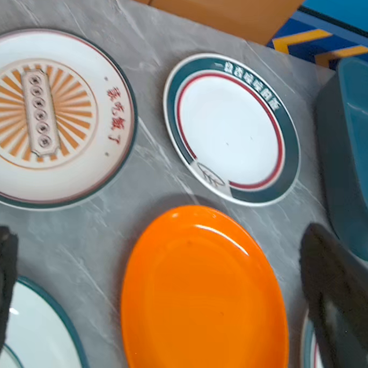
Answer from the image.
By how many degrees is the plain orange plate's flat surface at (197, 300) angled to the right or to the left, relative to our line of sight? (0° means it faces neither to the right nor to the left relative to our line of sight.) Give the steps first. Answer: Normal (right, down, forward): x=0.44, y=-0.30, z=-0.84
Result: right by 28 degrees
